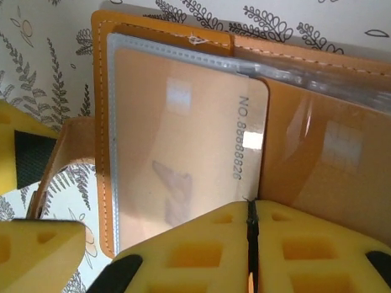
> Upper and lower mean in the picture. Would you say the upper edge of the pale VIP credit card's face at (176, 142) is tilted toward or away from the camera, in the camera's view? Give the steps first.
Normal (right, down, forward): [-0.62, 0.34, -0.71]
Result: toward the camera
